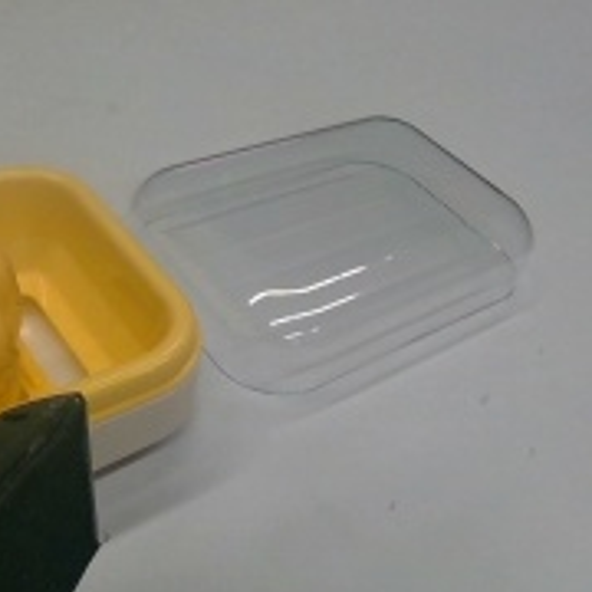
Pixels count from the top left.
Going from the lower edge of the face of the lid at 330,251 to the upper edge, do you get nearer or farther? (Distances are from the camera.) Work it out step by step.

Normal (right, down, forward): (0.16, -0.74, -0.66)
Result: Farther.

